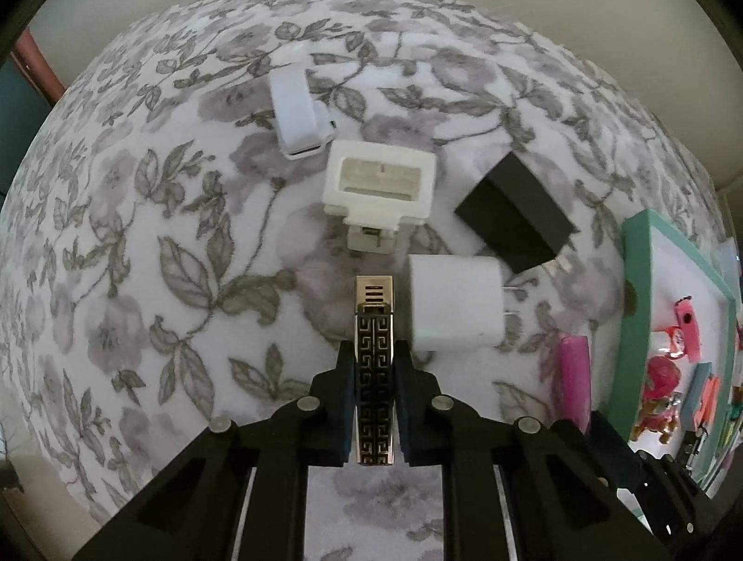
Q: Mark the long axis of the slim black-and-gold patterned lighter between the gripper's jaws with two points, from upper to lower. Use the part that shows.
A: (374,275) and (373,465)
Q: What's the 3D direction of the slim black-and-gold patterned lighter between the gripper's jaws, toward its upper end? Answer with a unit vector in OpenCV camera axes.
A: [0.00, -0.99, 0.15]
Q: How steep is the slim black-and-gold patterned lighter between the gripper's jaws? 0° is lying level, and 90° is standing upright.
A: 3°
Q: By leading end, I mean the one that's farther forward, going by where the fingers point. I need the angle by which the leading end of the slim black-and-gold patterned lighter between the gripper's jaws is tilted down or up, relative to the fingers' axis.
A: up by 65°
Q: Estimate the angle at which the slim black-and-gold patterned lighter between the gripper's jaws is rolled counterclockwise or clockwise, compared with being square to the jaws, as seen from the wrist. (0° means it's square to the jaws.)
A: 0°
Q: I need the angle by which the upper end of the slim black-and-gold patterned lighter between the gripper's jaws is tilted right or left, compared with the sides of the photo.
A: 0°
